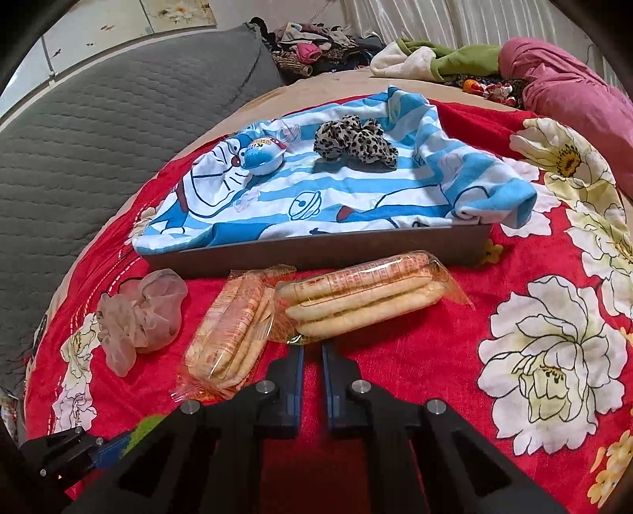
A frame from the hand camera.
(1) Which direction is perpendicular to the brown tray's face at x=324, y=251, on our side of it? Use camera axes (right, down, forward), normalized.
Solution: x=-0.19, y=0.63, z=-0.75
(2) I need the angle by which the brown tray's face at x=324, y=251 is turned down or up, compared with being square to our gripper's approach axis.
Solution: down by 30°
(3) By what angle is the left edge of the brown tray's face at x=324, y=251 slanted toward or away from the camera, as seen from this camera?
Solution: away by 12°
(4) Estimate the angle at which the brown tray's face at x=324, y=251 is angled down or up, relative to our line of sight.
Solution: down by 39°
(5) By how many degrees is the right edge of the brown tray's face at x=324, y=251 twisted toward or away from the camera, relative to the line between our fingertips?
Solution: toward by 11°
